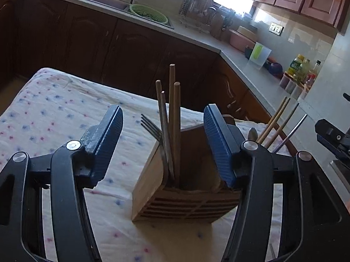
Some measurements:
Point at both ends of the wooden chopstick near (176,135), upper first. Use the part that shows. (175,82) and (176,187)
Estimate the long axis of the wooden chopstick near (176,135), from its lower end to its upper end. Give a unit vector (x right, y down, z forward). x=-0.02, y=-0.75, z=-0.66
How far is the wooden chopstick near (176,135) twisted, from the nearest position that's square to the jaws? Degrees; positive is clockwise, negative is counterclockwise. -4
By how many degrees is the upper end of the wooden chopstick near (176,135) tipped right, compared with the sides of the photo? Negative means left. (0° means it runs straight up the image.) -1
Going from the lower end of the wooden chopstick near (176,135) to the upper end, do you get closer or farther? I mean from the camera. closer
